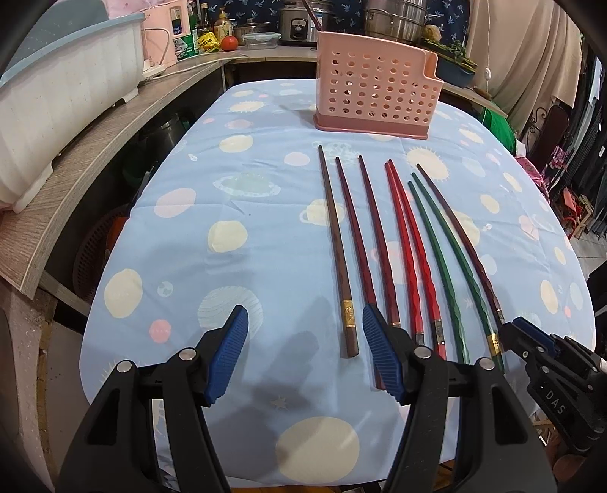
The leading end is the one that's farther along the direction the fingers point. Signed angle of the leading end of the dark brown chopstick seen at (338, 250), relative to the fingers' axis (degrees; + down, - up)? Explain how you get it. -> Ends: upper (319, 145); lower (352, 357)
Axis, lower to upper (right, down, forward): x=-0.05, y=-0.82, z=0.57
Fingers: x=-0.01, y=-0.27, z=0.96
Result: -40
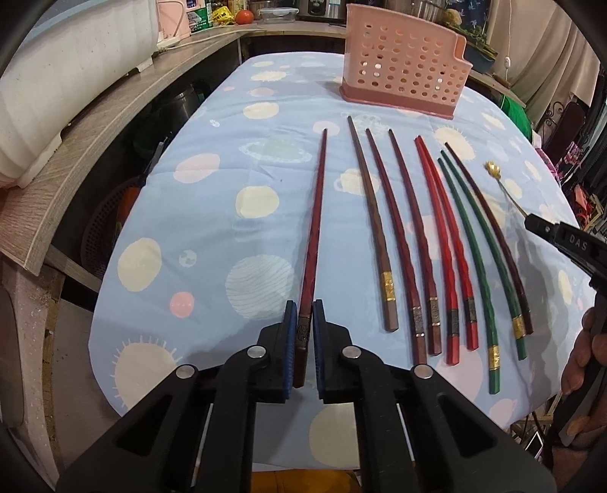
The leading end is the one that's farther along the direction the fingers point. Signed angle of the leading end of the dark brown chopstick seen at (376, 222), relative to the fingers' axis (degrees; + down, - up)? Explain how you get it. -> Ends: upper (348, 116); lower (392, 331)
Axis, lower to upper (right, down, forward): x=0.00, y=-0.87, z=0.49
Fingers: x=-0.01, y=-0.27, z=0.96
Result: -45
